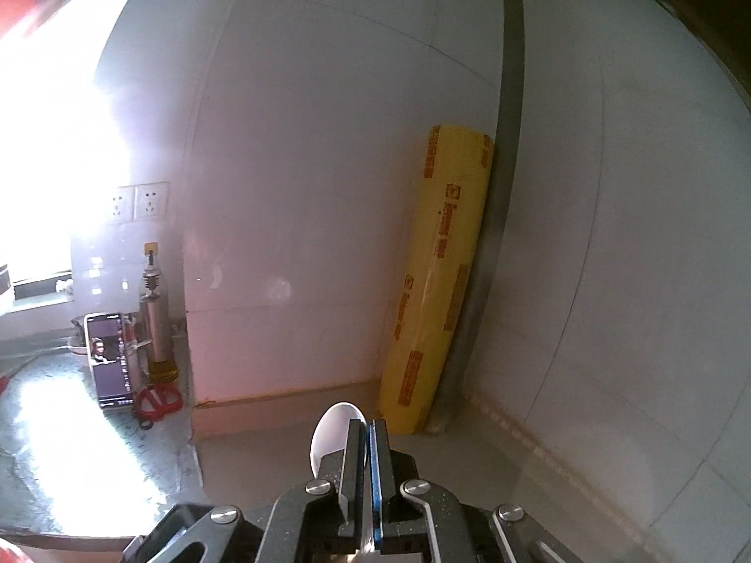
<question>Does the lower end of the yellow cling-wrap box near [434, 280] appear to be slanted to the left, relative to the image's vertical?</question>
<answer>yes</answer>
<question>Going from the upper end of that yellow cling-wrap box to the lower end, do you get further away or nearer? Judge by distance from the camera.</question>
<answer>further away</answer>
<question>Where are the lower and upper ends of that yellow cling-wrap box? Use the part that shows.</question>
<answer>[395, 433] and [463, 127]</answer>
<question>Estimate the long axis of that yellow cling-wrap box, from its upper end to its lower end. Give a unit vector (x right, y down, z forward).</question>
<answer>x=-0.17, y=0.97, z=0.20</answer>
